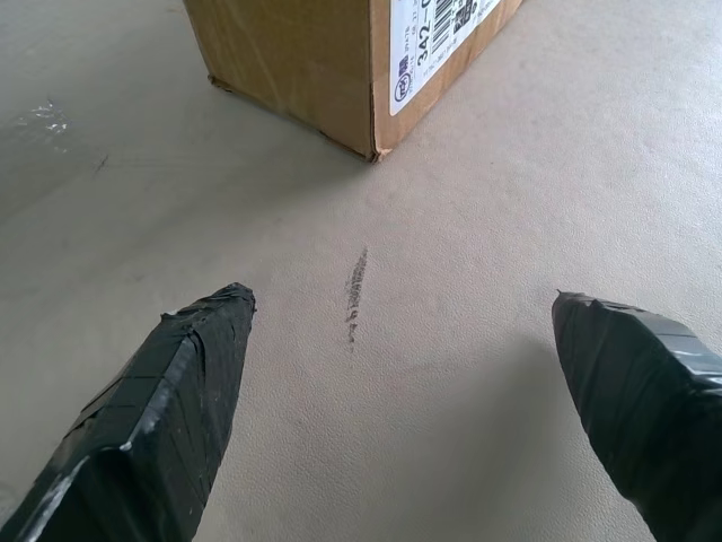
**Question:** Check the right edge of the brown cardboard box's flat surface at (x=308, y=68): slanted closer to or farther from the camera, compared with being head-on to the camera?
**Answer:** Closer.

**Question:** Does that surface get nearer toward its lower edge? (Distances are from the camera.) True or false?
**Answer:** False.

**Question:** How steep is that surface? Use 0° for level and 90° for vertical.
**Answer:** 89°.

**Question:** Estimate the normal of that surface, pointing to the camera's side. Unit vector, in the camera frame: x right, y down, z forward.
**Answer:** (-0.62, 0.68, -0.39)

